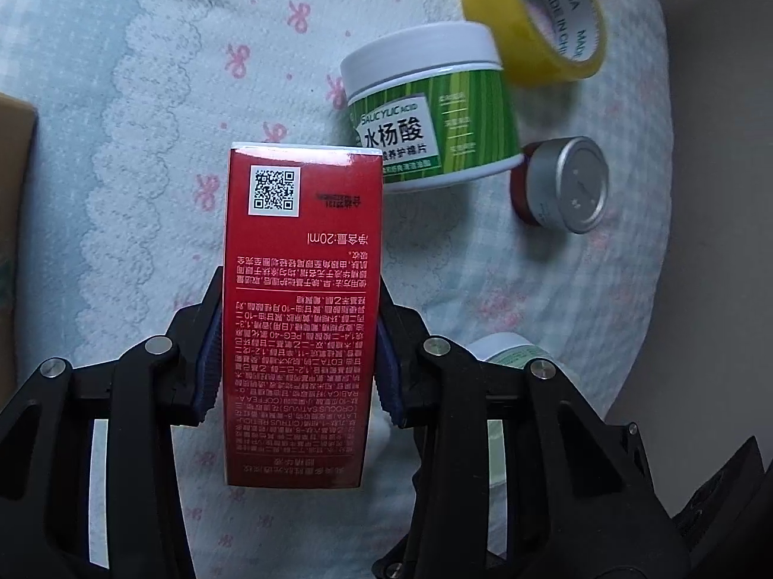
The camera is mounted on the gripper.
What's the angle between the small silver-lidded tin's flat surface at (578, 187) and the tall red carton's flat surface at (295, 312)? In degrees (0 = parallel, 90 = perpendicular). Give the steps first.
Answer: Normal (right, down, forward): (0.33, 0.33, -0.88)
Other normal: (0.31, 0.18, -0.93)
Result: 9°
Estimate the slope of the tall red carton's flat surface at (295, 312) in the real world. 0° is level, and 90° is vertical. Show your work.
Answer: Normal (right, down, forward): (0.31, 0.18, -0.93)
Up: (0.39, 0.33, -0.86)
Result: 11°
